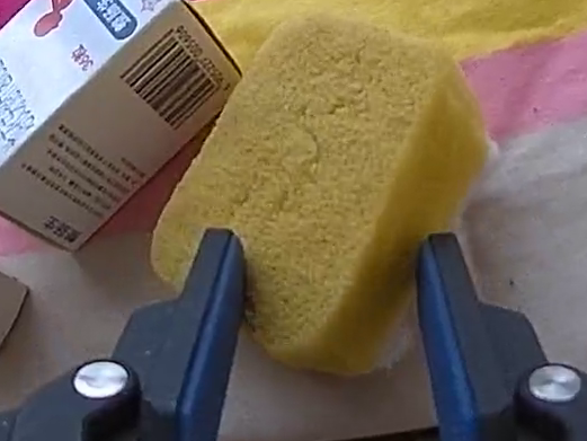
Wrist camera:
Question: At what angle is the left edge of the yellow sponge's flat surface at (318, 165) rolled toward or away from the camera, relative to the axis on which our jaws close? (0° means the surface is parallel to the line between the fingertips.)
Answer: 22 degrees away from the camera

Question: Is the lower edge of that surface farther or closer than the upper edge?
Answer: Closer

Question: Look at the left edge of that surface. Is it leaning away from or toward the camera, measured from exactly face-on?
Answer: Away from the camera

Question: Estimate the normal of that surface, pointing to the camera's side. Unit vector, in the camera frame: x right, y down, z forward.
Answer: (-0.41, -0.33, -0.85)

